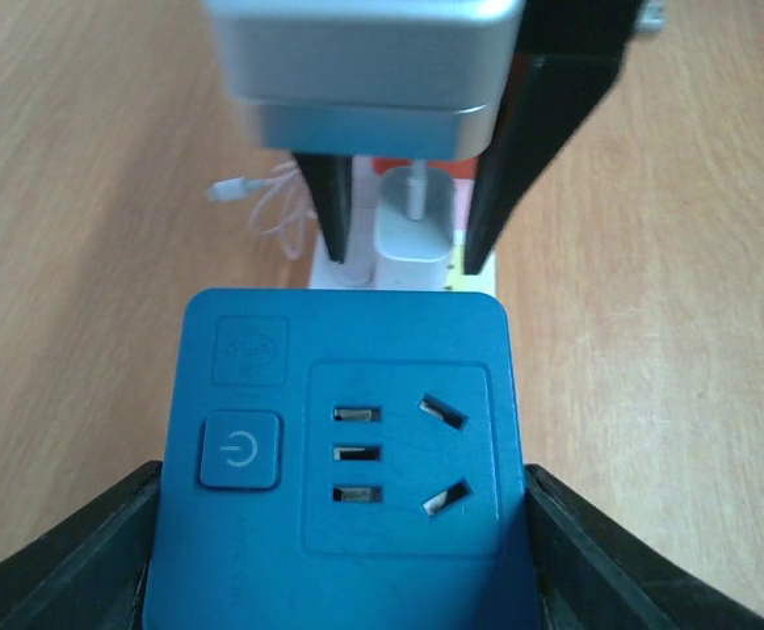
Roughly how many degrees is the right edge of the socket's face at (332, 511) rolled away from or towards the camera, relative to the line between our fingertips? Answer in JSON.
{"direction": "towards", "degrees": 1}

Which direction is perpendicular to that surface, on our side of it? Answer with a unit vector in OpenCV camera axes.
x=0.05, y=-0.35, z=-0.94

